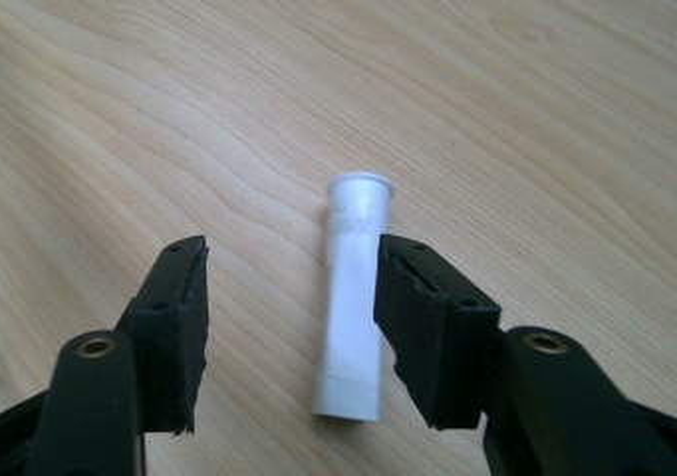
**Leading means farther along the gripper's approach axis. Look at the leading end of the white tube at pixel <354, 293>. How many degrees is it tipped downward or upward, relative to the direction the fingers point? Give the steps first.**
Ends: upper <363, 173>; lower <344, 418>
Axis, lower to upper (right, down, forward): x=0.09, y=-0.91, z=0.40
Fingers: x=-0.18, y=-0.31, z=0.93
Result: upward by 50 degrees

